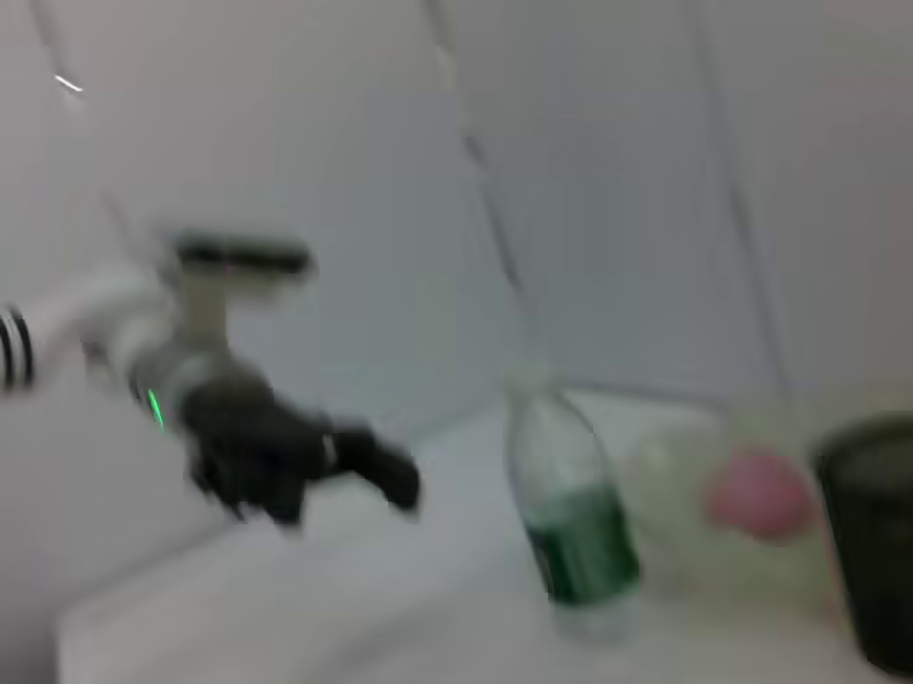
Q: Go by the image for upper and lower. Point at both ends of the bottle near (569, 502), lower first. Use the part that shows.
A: (611, 638) and (530, 377)
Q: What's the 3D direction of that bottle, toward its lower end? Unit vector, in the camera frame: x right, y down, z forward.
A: [0.29, 0.96, 0.02]
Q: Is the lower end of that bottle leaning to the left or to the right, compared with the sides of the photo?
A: Right
